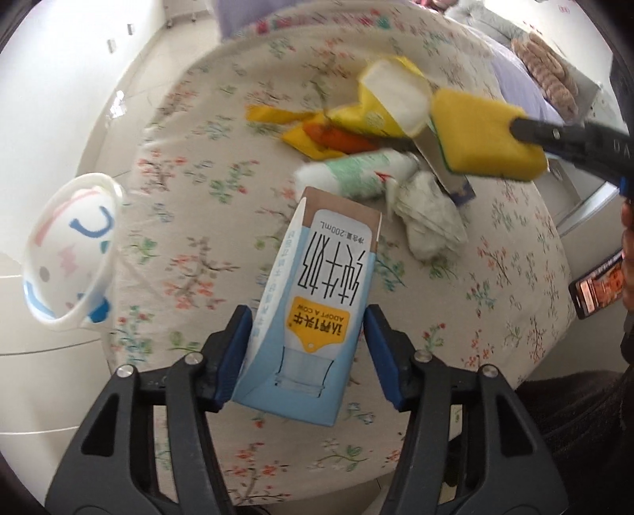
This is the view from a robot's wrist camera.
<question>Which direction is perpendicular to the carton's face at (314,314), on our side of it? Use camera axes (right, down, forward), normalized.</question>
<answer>[0.22, -0.39, -0.89]</answer>
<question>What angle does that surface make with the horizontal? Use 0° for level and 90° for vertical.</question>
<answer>4°</answer>
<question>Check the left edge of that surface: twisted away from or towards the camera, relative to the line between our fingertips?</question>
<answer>towards the camera</answer>
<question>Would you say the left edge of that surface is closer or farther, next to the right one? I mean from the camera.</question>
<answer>closer</answer>
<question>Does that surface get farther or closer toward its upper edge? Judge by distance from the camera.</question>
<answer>farther</answer>
